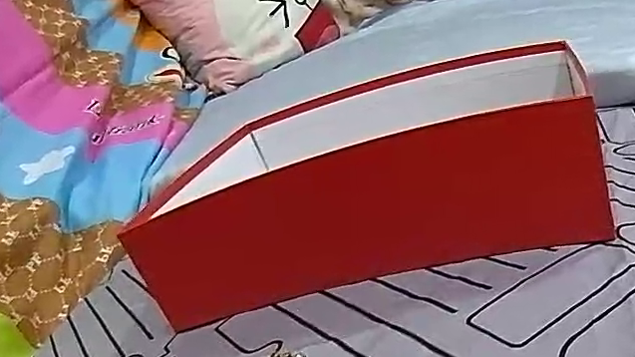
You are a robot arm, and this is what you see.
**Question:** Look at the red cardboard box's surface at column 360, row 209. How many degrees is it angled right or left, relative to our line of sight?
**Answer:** 13 deg left.

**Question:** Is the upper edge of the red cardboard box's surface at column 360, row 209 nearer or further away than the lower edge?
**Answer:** Nearer.

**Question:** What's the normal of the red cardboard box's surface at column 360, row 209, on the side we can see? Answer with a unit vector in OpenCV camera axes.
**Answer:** x=-0.25, y=0.40, z=-0.88

